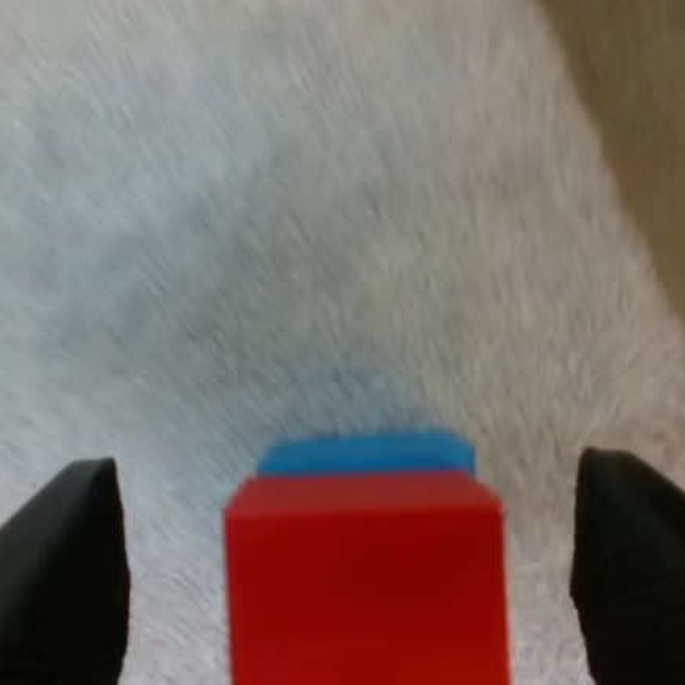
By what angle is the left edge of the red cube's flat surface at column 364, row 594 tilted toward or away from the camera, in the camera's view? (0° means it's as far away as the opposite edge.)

Toward the camera by 3 deg.

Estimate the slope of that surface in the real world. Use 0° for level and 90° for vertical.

8 deg.

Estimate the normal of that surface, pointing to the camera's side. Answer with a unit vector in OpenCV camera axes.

x=0.03, y=-0.07, z=-1.00

